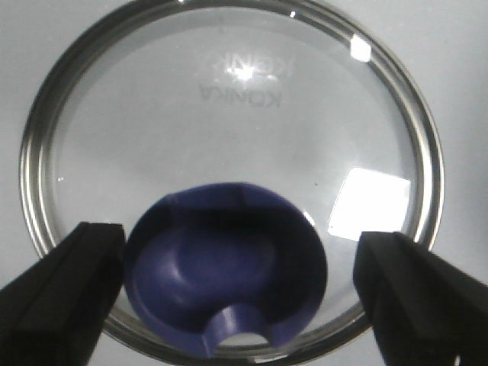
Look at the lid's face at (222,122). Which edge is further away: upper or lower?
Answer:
lower
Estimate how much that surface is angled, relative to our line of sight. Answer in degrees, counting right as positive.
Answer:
-5
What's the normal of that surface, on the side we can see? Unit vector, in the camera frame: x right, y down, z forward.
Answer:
[-0.03, 0.33, -0.94]
